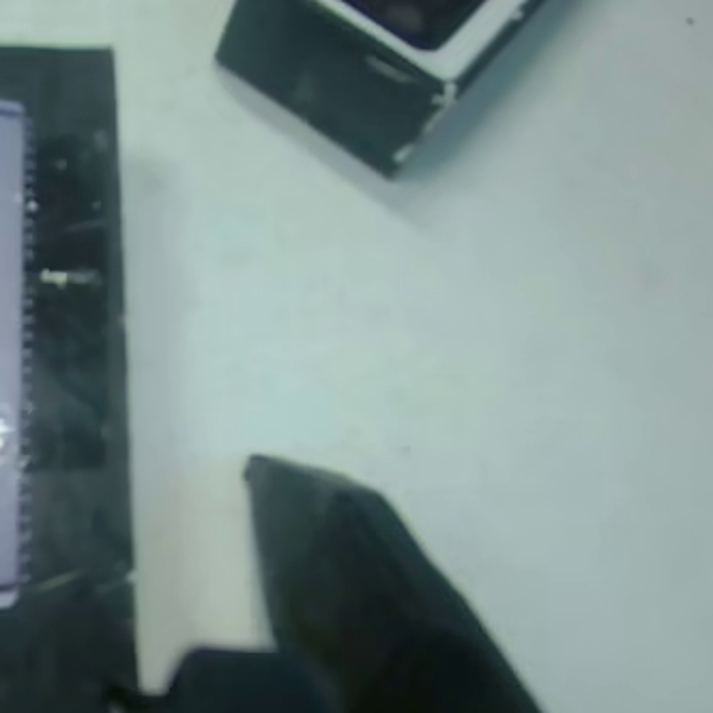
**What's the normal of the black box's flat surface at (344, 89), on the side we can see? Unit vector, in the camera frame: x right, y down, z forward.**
[-0.47, 0.62, -0.63]

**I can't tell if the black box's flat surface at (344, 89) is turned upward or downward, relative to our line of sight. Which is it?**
Down.

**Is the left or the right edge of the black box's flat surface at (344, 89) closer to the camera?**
Right.

